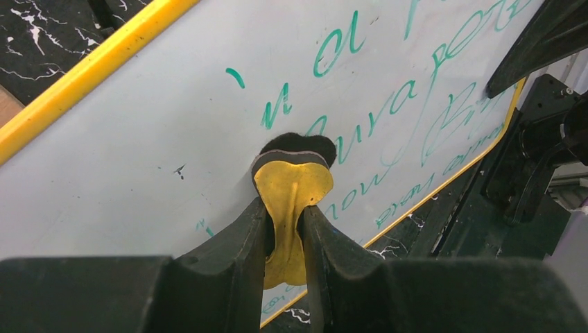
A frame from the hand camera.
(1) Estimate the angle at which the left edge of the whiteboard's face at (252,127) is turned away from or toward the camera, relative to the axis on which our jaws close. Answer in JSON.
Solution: {"direction": "toward", "degrees": 27}
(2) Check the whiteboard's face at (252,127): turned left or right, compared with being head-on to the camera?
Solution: Right
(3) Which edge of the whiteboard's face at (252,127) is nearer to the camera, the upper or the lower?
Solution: The upper edge
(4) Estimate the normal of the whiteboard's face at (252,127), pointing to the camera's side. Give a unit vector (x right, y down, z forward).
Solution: x=0.47, y=0.63, z=-0.62
